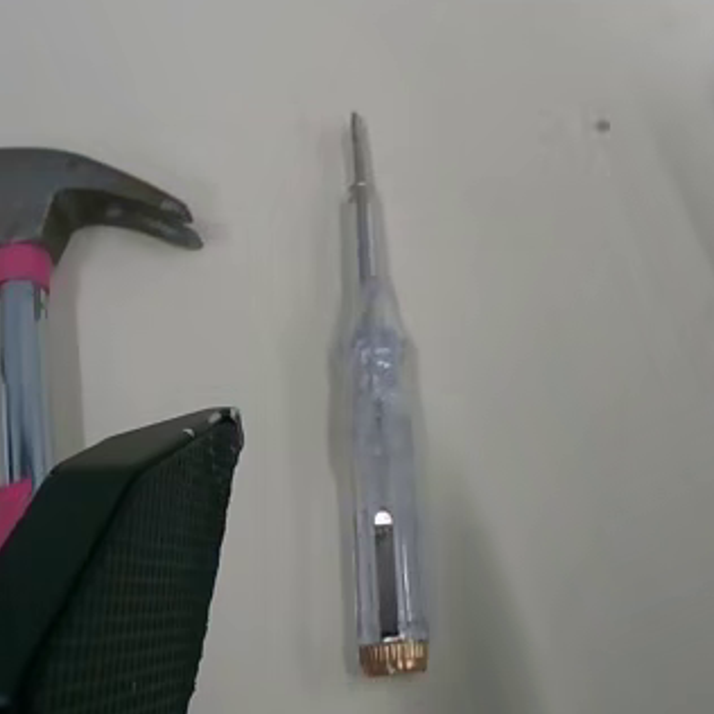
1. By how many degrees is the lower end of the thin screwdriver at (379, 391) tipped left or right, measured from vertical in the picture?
Right by 3 deg
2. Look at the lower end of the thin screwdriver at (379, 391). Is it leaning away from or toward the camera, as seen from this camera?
Toward the camera
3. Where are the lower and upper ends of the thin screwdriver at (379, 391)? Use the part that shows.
(396, 674) and (362, 113)
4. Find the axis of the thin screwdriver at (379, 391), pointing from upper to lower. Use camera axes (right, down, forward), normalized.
(0.05, 0.92, -0.39)
